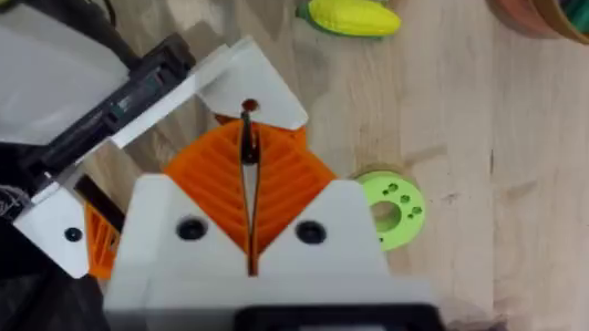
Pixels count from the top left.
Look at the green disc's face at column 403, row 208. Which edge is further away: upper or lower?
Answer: The lower edge
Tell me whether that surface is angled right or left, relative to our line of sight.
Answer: Right
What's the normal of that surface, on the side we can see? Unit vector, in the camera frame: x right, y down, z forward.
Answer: x=0.14, y=0.39, z=-0.91
